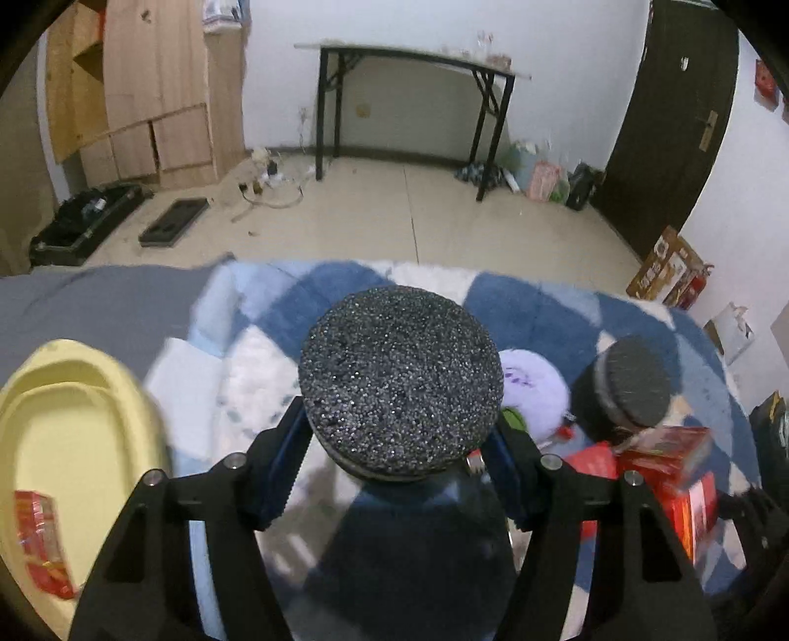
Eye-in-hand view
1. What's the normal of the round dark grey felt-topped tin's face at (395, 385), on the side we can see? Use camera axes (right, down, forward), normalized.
x=0.06, y=-0.56, z=-0.83
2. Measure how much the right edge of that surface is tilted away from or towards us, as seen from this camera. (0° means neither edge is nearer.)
4 deg away
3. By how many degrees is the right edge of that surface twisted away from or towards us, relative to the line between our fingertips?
1 deg away
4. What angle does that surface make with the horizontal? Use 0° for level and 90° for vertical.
4 deg
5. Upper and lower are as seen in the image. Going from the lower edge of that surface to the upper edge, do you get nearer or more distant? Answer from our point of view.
more distant
